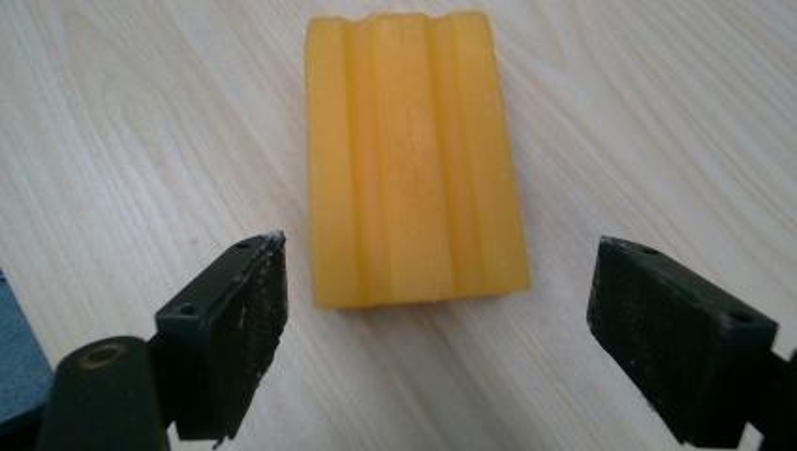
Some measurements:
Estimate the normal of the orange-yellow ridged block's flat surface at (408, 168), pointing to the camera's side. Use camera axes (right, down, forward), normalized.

x=0.03, y=-0.21, z=-0.98

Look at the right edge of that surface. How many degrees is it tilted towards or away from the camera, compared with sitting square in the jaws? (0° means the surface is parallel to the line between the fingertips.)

1 degree away

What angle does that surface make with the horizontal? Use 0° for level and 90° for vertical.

0 degrees

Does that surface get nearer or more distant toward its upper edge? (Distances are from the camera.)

more distant

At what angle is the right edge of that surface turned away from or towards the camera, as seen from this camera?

3 degrees away

